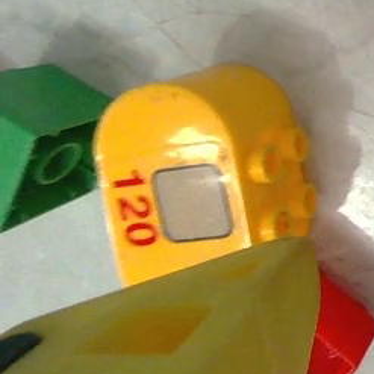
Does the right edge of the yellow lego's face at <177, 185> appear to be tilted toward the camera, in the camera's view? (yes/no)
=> Yes
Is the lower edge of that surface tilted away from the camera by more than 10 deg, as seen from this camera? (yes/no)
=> Yes
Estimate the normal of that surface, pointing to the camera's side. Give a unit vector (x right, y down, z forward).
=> (-0.56, 0.31, -0.77)
